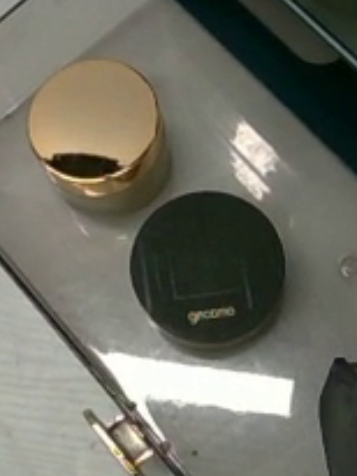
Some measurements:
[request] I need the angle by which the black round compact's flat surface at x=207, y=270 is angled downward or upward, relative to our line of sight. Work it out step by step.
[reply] Normal (right, down, forward): x=-0.03, y=-0.29, z=-0.96
Result: 15 degrees up.
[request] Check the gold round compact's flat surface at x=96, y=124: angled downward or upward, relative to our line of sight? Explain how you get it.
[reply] Normal (right, down, forward): x=-0.03, y=-0.26, z=-0.96
Result: Up.
